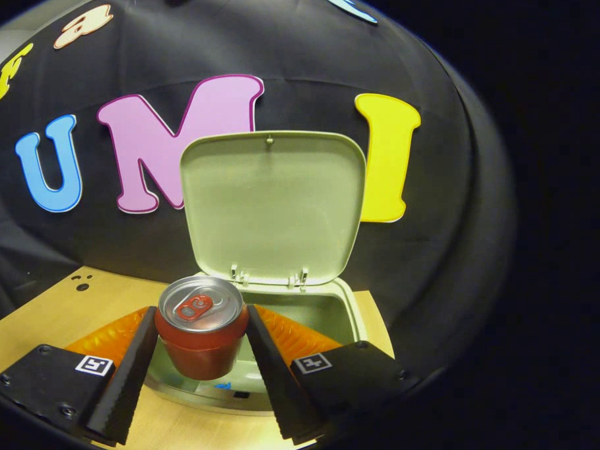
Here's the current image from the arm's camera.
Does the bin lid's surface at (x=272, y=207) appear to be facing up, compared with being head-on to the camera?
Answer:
no
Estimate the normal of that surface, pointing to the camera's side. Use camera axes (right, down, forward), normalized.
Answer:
x=0.01, y=0.46, z=-0.89
